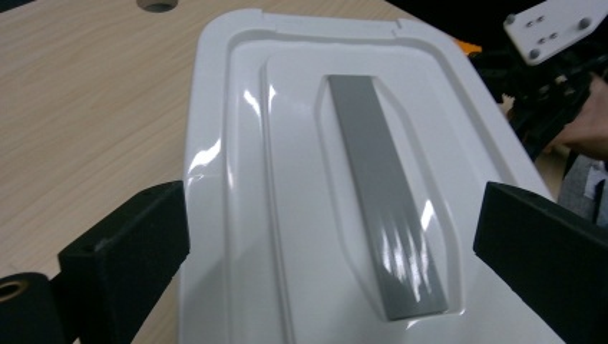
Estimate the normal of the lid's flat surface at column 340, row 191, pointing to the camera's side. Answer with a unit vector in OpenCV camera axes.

[0.12, -0.49, -0.87]

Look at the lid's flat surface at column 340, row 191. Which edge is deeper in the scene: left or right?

Right

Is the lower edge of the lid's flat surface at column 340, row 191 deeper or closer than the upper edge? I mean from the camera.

Closer

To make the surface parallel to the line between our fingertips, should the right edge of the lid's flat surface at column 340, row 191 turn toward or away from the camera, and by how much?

Turn it toward the camera by 7°

